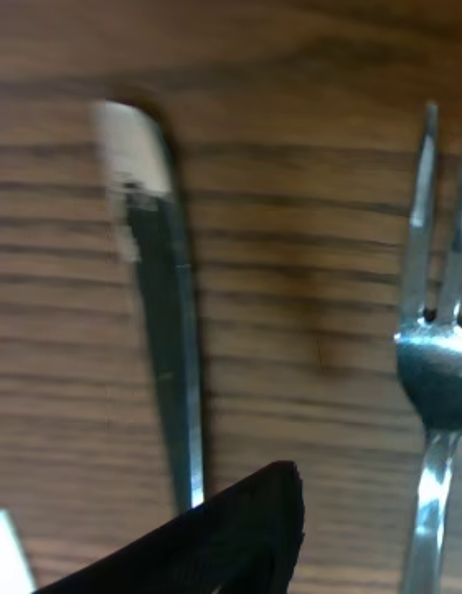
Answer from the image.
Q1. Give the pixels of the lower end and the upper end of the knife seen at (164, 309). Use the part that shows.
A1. (196, 507) and (133, 102)

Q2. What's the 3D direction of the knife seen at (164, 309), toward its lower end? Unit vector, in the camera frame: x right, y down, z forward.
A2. x=0.08, y=0.90, z=0.43

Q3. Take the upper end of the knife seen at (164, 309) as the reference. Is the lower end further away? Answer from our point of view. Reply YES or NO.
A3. YES

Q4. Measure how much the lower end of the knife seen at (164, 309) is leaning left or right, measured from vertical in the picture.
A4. Right by 9 degrees

